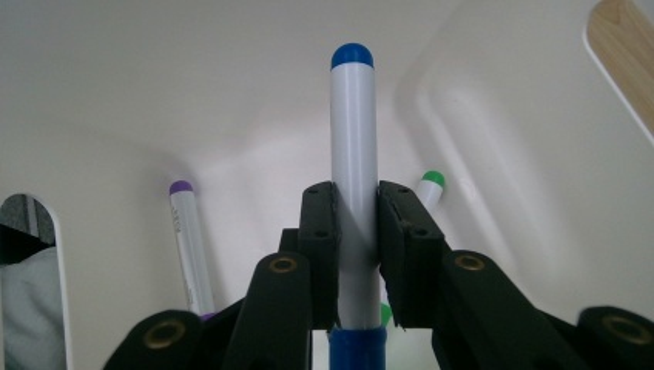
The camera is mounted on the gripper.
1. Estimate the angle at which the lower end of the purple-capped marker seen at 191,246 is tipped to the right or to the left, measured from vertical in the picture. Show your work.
Ends: lower 204,314; upper 179,180
Result: 10 degrees right.
